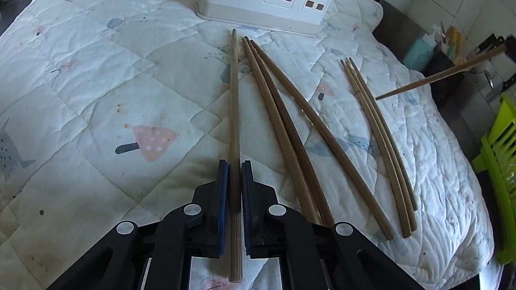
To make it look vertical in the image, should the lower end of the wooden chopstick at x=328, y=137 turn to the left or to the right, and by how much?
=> Turn it to the left by 35°.
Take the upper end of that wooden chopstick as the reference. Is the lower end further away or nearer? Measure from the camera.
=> Nearer.
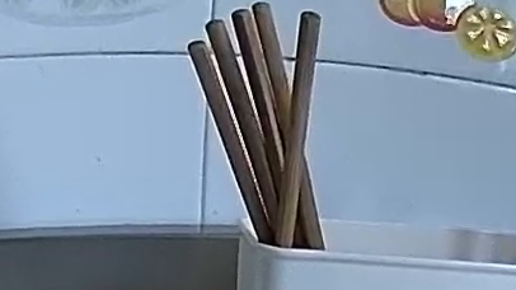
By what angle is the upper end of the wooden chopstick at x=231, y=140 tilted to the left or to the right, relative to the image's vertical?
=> To the left by 19°.
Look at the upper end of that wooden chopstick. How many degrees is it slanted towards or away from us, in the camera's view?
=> Towards us by 21°.
